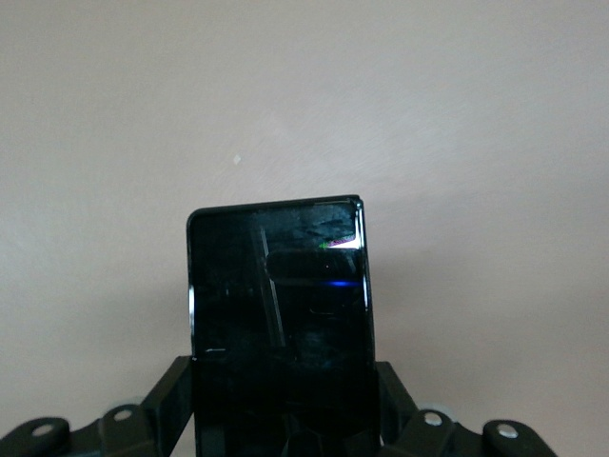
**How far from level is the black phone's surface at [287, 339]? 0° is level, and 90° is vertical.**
6°

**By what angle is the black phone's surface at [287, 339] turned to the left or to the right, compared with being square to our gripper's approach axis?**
4° left

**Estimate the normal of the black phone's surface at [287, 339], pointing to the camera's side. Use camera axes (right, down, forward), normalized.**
x=-0.08, y=-0.08, z=-0.99

